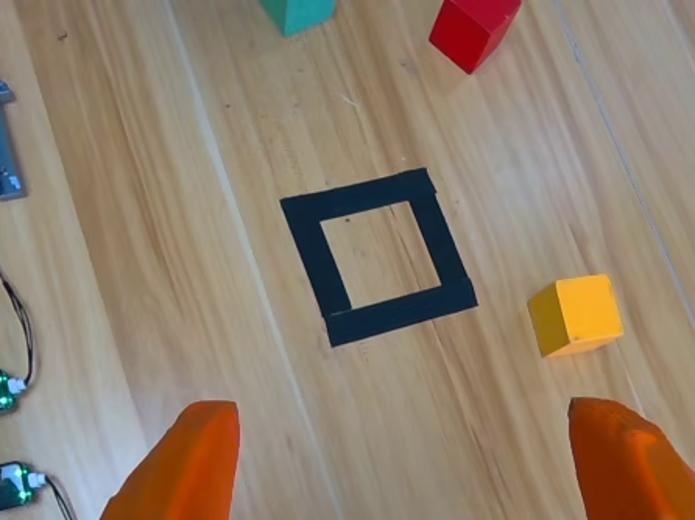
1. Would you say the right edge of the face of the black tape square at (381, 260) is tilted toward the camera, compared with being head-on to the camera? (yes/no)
No.
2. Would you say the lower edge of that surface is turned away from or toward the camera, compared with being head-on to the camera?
Toward the camera.
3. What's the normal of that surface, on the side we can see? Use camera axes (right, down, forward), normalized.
x=0.16, y=-0.39, z=-0.91
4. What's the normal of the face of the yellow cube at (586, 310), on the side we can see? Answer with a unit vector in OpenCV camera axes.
x=0.14, y=-0.38, z=-0.92
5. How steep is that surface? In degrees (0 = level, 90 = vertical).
2°.
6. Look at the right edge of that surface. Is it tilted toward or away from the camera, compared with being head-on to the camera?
Away from the camera.
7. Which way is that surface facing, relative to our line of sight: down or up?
Up.
